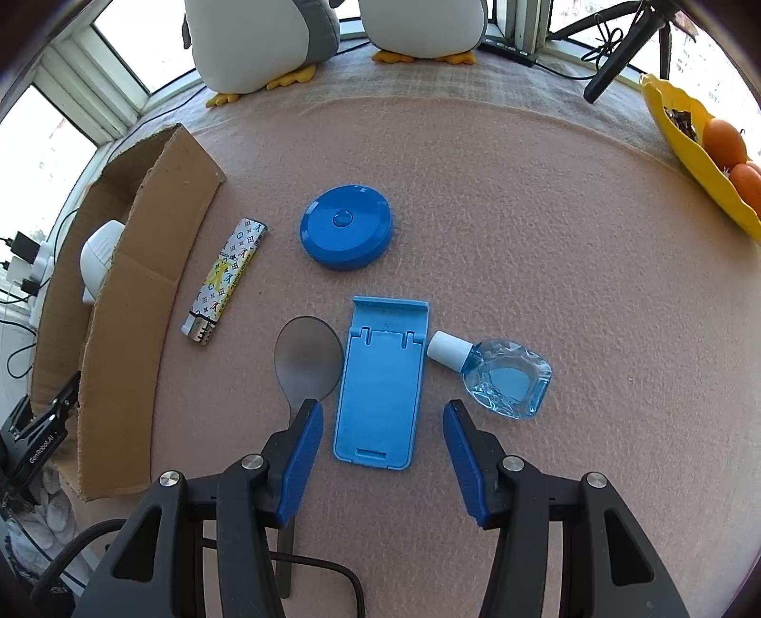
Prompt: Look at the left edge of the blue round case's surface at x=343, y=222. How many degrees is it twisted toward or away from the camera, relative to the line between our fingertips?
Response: 8 degrees away

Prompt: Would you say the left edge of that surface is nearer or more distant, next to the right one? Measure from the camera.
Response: More distant

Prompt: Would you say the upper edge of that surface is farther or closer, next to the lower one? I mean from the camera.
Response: Farther

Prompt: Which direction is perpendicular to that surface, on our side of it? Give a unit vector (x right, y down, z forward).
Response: [-0.15, -0.28, -0.95]

